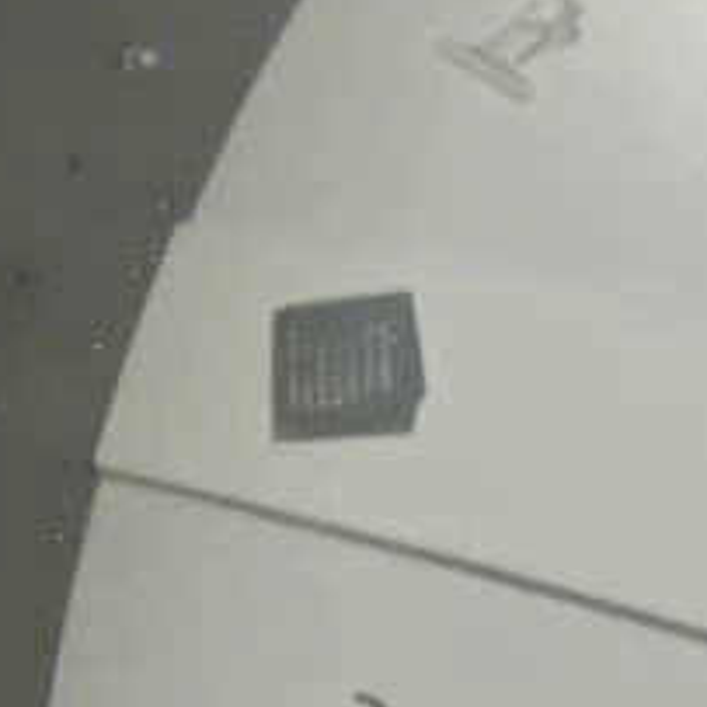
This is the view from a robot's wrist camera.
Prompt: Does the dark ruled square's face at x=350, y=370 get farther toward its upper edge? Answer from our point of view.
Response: yes

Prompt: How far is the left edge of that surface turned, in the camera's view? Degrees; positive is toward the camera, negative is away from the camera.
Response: -20

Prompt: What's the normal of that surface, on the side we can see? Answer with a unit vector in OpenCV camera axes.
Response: x=-0.32, y=-0.26, z=-0.91

